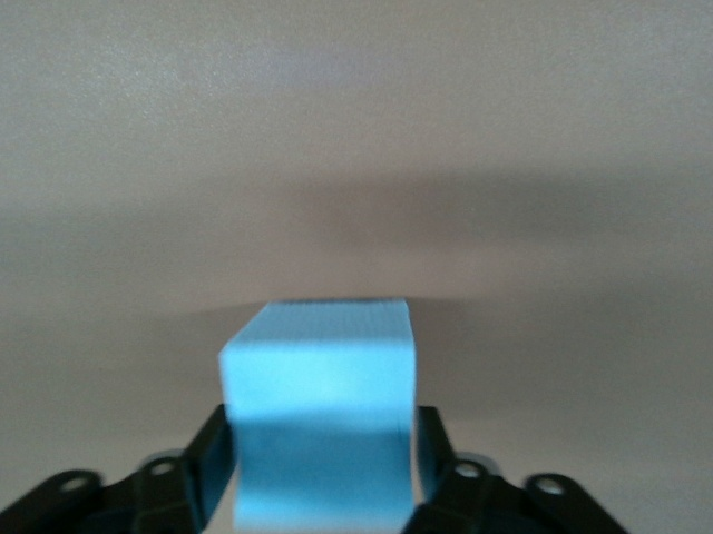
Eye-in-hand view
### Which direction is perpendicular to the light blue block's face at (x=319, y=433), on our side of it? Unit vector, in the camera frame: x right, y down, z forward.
(0.00, 0.13, -0.99)

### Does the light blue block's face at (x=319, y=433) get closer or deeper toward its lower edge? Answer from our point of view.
deeper

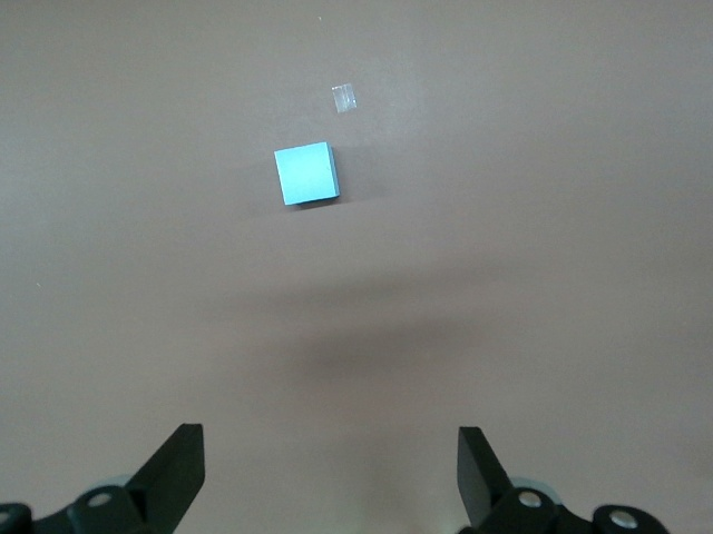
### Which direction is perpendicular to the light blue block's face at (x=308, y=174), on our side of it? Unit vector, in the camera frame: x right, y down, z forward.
(-0.06, 0.24, -0.97)

